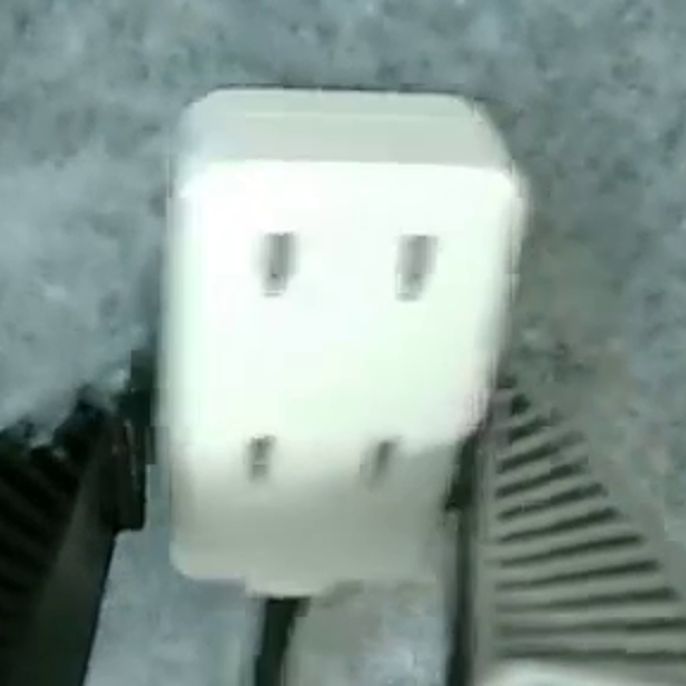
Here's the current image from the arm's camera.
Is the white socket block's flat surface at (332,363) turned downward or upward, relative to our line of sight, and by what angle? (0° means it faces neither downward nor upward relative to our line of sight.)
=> 37° downward
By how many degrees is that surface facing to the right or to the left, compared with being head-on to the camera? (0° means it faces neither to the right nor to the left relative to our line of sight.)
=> 4° to the right
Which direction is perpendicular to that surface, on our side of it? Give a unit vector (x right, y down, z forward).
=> [0.07, 0.59, -0.80]
